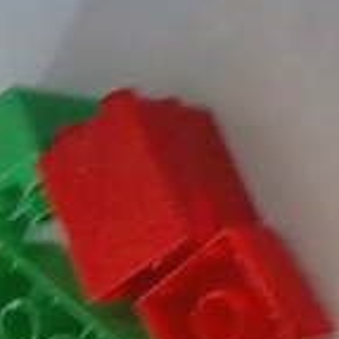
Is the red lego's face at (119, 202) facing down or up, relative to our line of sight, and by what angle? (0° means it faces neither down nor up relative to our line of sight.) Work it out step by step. Normal (right, down, forward): (-0.61, -0.05, -0.79)
Result: 2 degrees up
